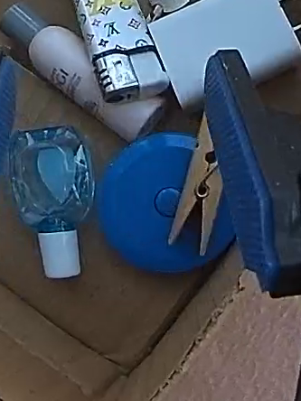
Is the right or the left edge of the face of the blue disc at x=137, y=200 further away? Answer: the left edge
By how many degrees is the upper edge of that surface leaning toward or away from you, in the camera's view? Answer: 3 degrees toward me
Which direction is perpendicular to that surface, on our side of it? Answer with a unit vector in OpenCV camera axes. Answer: (-0.22, 0.06, -0.97)
